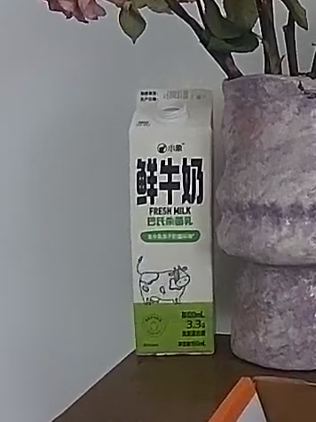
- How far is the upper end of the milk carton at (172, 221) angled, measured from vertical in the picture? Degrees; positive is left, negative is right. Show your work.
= Ends: upper (172, 87); lower (177, 355)
Result: 1
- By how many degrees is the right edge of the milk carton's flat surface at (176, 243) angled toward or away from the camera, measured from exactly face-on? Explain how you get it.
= Normal (right, down, forward): [-0.13, 0.10, -0.99]
Result: toward by 6°
